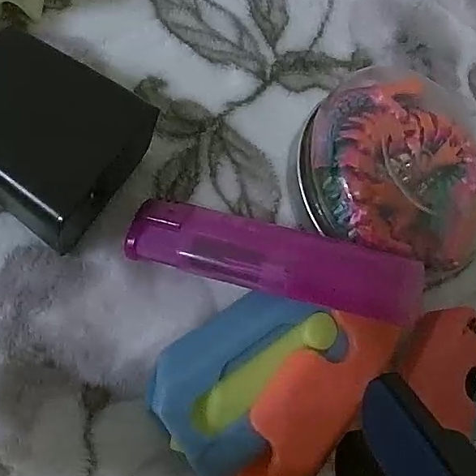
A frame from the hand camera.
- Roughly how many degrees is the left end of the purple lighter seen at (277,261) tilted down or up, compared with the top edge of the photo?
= 16° up
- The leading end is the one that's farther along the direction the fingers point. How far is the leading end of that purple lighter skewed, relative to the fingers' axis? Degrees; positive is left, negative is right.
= 72
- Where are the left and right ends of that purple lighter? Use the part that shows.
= (128,220) and (425,302)
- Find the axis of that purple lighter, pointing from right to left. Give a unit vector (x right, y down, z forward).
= (-0.96, -0.26, 0.08)
